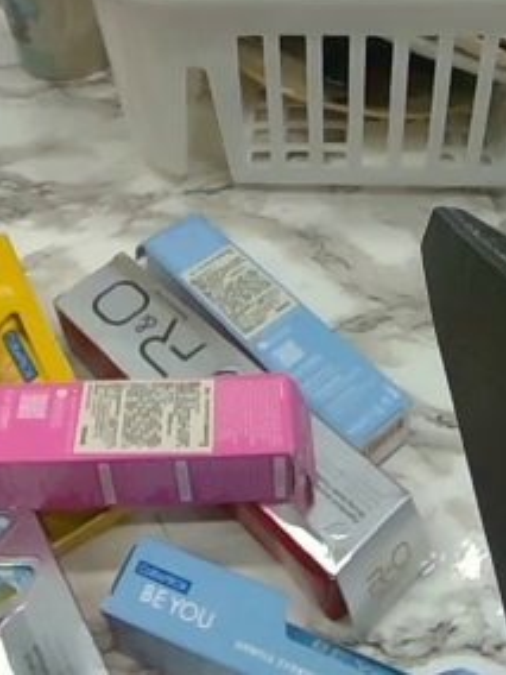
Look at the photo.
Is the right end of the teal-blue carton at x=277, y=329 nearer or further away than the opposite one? nearer
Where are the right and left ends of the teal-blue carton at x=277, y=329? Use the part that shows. x=404, y=441 and x=159, y=224
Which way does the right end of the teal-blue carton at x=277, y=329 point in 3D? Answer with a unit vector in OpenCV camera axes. [0.66, 0.59, -0.47]
